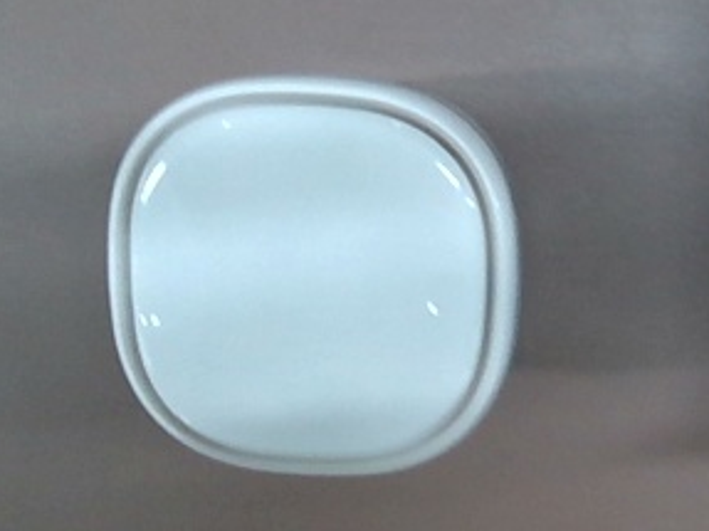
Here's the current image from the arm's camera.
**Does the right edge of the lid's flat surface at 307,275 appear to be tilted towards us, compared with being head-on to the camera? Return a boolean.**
True

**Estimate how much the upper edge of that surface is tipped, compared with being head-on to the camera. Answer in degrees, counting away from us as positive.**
-11

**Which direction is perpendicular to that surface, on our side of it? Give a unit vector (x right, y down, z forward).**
x=-0.15, y=0.18, z=-0.97

